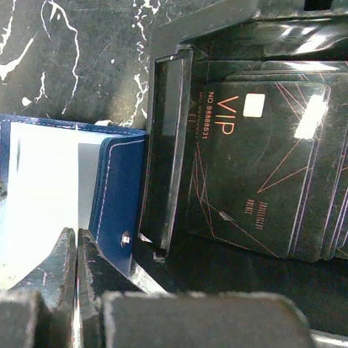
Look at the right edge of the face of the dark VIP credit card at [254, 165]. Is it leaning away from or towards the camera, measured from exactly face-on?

towards

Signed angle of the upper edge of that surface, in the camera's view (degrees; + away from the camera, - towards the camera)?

-7

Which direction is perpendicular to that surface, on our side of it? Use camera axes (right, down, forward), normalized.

[-0.36, 0.15, -0.92]

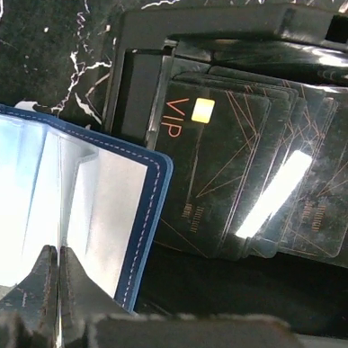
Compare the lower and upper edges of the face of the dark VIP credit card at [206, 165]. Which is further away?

lower

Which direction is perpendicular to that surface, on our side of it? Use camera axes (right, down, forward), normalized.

[0.05, 0.20, -0.98]

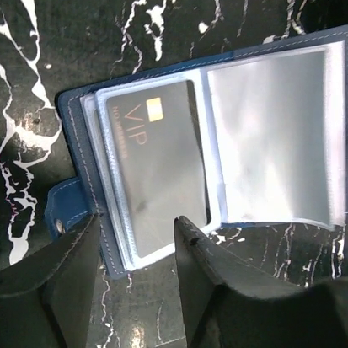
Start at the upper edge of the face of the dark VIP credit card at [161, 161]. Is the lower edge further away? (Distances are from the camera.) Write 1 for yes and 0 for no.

1

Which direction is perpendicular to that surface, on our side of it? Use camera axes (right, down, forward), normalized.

[0.58, 0.17, -0.79]

